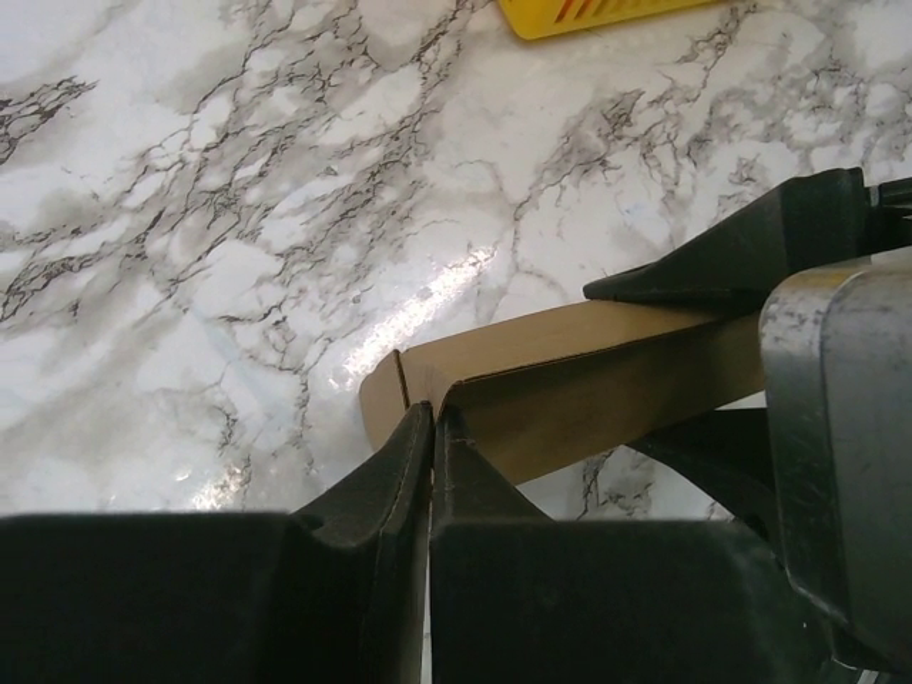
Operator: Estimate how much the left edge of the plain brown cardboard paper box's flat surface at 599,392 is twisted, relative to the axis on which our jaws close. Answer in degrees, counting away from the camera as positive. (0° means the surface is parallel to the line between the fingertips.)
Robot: -21
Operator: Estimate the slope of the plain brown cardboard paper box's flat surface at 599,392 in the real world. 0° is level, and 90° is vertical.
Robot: 20 deg
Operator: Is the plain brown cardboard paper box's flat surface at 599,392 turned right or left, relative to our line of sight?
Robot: right
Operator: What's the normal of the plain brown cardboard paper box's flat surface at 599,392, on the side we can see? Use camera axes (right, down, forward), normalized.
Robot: [0.35, 0.06, -0.94]
